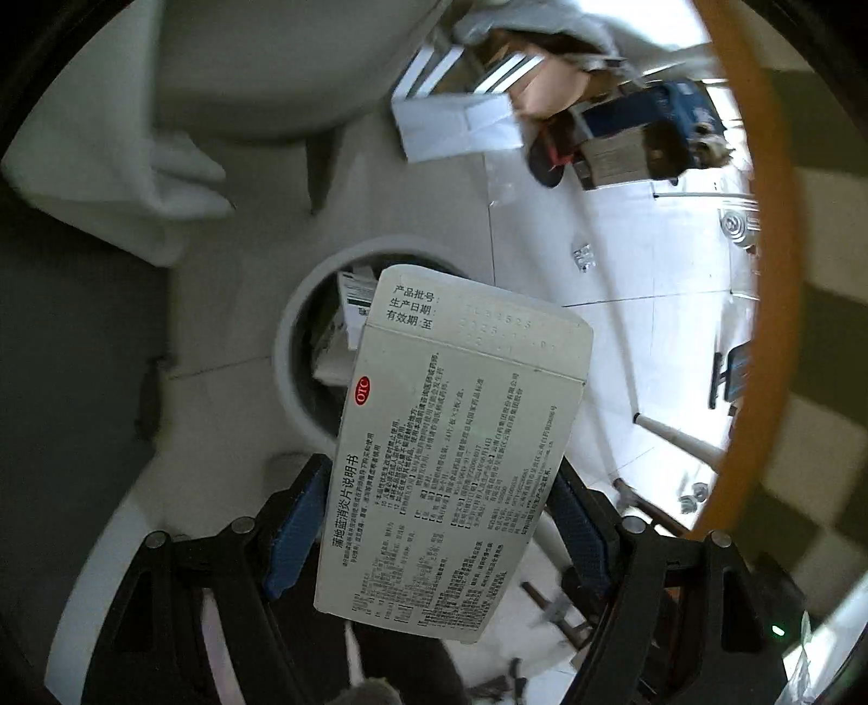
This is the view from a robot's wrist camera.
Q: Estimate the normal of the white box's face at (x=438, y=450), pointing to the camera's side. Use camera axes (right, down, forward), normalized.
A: (-0.02, 0.04, -1.00)
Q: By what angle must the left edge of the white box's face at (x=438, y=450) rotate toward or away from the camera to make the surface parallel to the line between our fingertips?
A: turn it toward the camera by 1°
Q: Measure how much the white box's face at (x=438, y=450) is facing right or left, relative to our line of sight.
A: 0°
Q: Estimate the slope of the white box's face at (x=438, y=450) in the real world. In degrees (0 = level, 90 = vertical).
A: 25°
